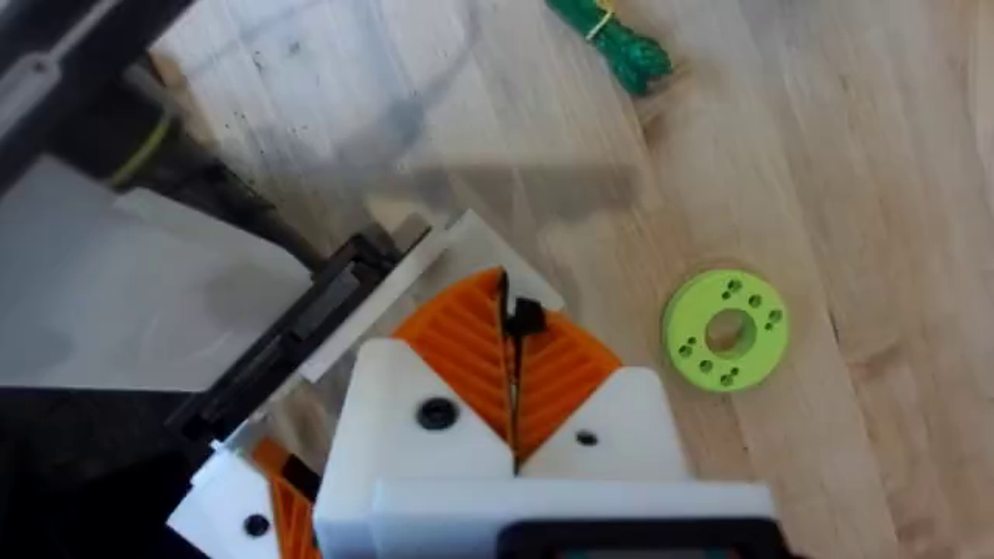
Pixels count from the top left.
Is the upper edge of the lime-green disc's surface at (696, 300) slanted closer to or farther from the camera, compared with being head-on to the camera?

closer

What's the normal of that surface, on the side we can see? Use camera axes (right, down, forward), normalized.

[0.04, 0.15, -0.99]

